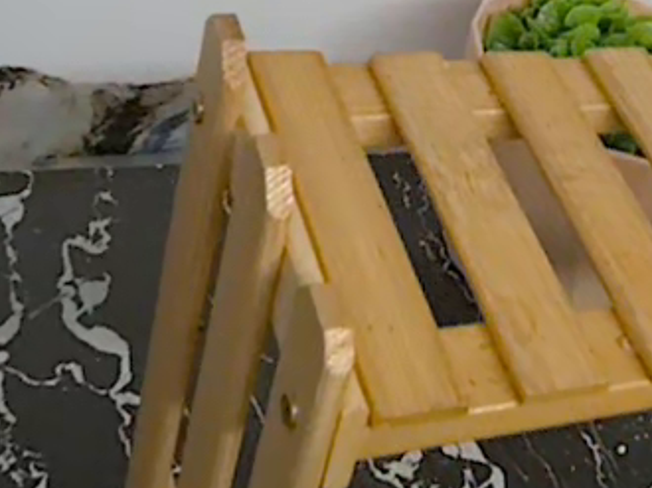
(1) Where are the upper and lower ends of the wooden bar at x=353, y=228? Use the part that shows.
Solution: x=281, y=42 and x=427, y=419
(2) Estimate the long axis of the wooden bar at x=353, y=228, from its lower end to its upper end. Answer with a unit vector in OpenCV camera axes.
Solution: [-0.28, -0.71, 0.64]
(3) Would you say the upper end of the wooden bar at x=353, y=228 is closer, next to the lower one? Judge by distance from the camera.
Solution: No.
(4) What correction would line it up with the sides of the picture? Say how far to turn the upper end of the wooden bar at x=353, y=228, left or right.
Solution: Turn it 21 deg right.
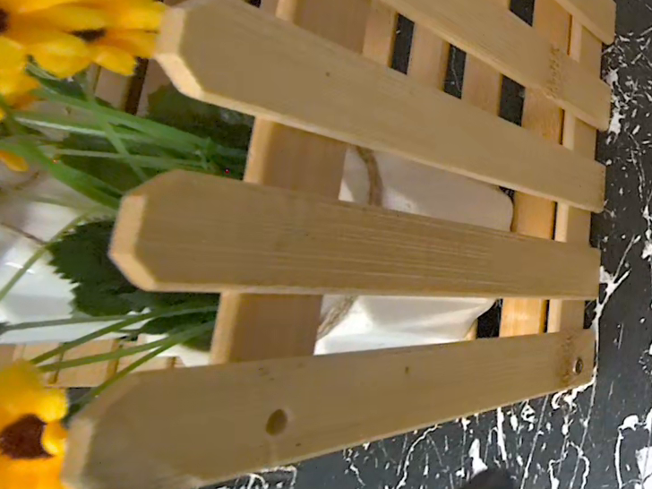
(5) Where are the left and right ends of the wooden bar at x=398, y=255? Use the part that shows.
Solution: x=112, y=228 and x=599, y=274
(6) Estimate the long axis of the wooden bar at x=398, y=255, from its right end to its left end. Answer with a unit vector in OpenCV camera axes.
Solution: [-0.73, -0.12, -0.67]
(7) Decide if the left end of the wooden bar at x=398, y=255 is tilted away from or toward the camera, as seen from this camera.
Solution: Toward.
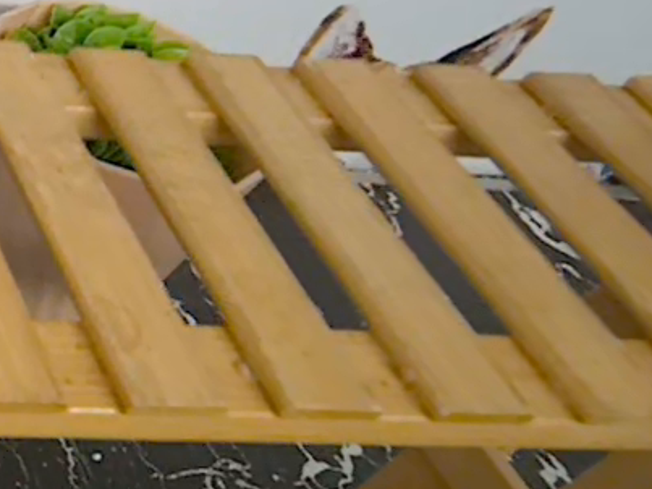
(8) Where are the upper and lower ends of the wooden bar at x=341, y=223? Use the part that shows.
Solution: x=209, y=43 and x=490, y=427
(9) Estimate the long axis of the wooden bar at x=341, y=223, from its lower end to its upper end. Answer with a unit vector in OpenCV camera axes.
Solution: [-0.44, -0.74, 0.50]
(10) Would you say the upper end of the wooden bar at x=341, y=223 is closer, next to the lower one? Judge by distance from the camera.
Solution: No.
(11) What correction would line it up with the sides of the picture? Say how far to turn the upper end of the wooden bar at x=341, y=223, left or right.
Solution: Turn it 36 deg right.
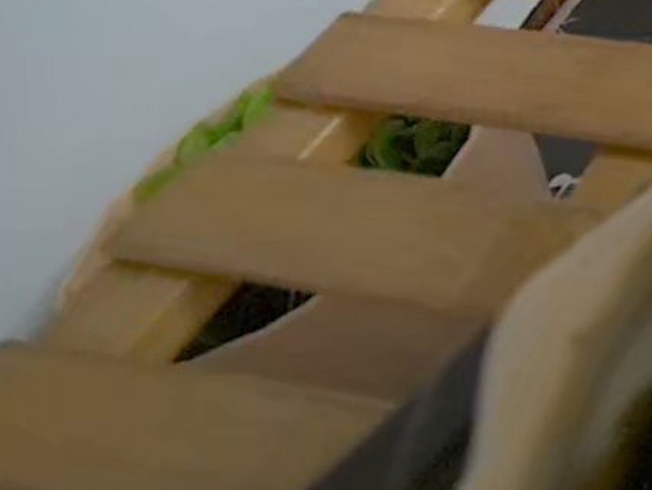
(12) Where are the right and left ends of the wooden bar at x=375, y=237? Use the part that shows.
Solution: x=583, y=265 and x=130, y=205
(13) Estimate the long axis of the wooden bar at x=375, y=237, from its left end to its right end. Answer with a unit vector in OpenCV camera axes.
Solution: [0.67, 0.21, -0.71]
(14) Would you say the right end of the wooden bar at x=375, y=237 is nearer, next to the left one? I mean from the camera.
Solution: Yes.
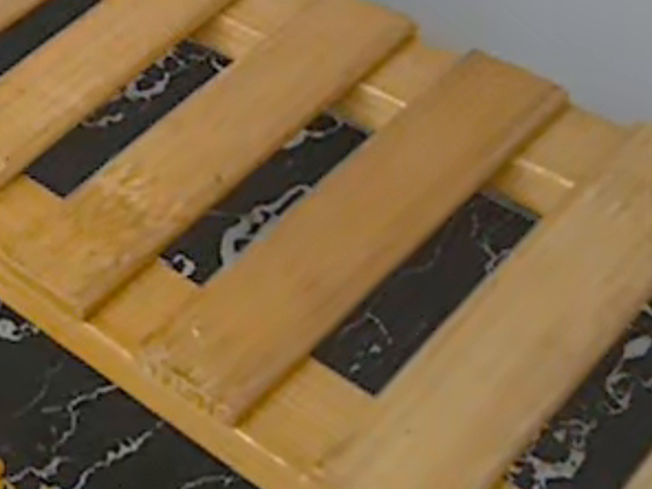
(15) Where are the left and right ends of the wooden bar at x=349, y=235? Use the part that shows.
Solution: x=175, y=401 and x=531, y=62
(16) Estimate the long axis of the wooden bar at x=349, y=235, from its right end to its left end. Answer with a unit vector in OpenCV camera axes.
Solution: [-0.57, 0.53, -0.63]
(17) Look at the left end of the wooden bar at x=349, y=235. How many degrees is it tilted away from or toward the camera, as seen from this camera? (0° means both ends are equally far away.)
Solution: 41 deg toward.
